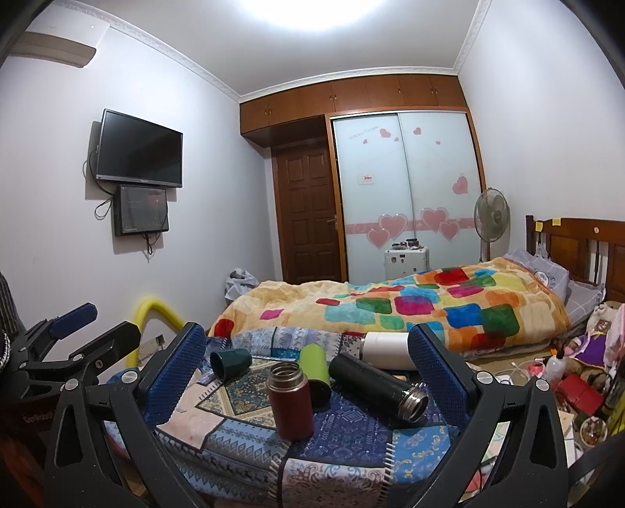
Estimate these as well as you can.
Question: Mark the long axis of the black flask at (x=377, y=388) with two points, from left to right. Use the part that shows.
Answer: (x=332, y=360) and (x=423, y=414)

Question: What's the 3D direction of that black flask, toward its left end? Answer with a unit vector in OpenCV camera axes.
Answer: [-0.52, -0.05, 0.85]

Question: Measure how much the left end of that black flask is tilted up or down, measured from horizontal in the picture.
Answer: Up by 31 degrees

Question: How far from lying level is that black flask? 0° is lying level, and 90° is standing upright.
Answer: 2 degrees

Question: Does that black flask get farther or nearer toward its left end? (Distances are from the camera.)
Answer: Farther

